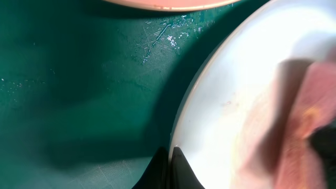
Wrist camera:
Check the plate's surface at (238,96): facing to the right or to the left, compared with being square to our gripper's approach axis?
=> To the right.
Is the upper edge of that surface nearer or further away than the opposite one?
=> Nearer.
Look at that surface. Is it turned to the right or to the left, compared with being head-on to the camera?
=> To the right.
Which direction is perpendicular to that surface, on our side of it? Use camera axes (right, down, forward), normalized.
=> x=0.30, y=0.26, z=-0.92
